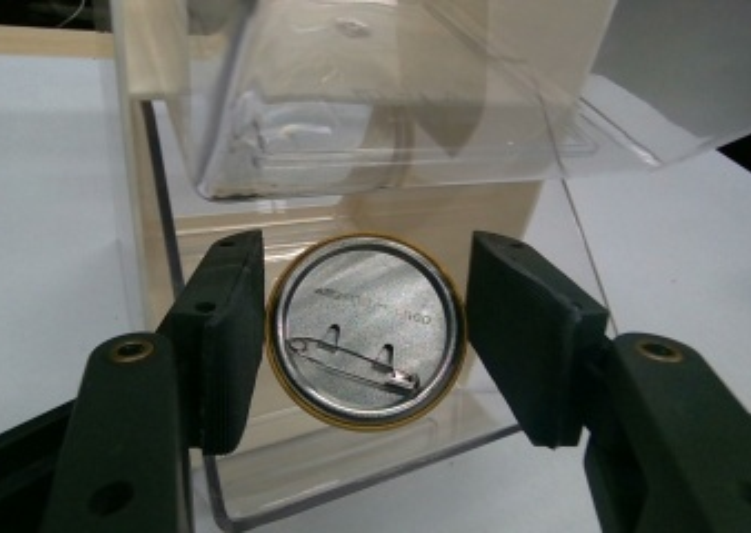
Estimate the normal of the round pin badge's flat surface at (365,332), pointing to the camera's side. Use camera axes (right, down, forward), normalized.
[0.15, -0.28, -0.95]
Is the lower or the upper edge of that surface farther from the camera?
Upper
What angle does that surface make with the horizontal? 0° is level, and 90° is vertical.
29°
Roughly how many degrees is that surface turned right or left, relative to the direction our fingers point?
5° right
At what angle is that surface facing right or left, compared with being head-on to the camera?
8° right
